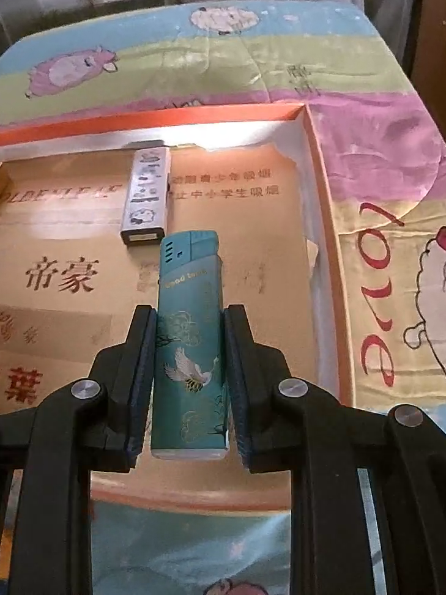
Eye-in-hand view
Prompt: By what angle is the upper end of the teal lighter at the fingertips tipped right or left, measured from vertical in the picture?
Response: right by 1°

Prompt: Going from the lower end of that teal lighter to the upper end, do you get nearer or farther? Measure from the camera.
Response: farther

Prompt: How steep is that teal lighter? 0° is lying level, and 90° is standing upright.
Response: 5°

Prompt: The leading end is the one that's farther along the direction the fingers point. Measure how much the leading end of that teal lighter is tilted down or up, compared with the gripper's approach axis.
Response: up by 31°

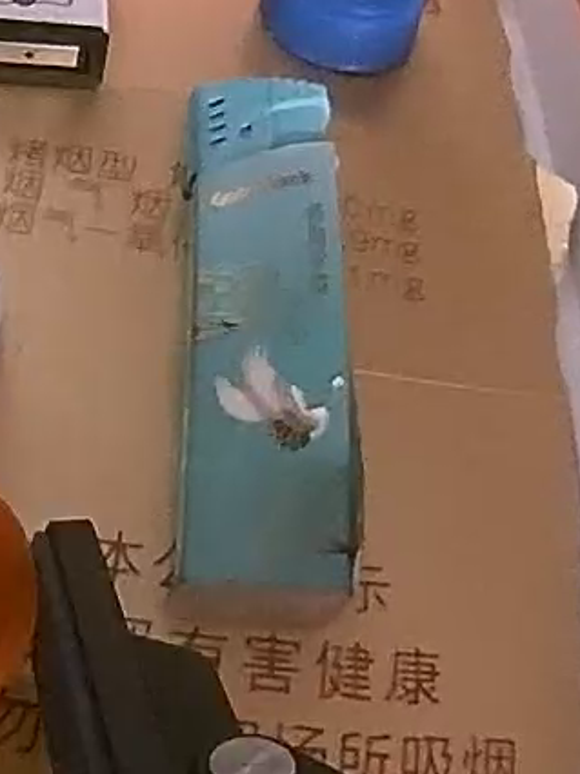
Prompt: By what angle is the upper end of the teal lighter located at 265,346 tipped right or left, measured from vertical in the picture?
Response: 0°

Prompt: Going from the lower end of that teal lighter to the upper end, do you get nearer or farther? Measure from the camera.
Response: farther

